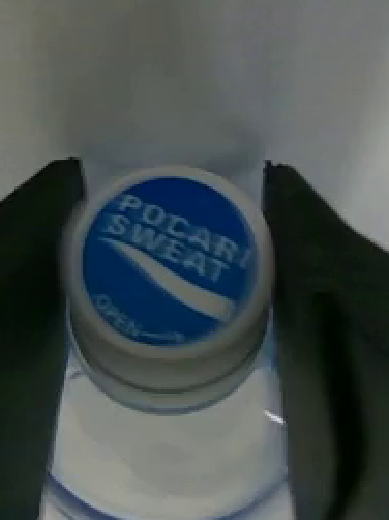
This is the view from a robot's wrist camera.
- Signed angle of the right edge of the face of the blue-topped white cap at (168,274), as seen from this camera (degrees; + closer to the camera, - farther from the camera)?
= -1
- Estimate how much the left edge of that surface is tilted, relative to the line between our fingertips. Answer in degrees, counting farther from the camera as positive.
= -3
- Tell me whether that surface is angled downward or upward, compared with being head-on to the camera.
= Up.
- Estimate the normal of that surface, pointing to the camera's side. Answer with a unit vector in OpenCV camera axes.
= (0.04, -0.31, -0.95)
